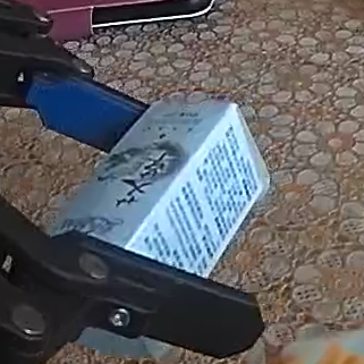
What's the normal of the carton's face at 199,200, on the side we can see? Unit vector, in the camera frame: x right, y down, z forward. x=0.77, y=-0.08, z=-0.63
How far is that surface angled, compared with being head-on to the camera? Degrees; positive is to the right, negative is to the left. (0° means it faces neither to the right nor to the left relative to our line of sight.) 52
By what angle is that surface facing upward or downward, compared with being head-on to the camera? upward by 6 degrees
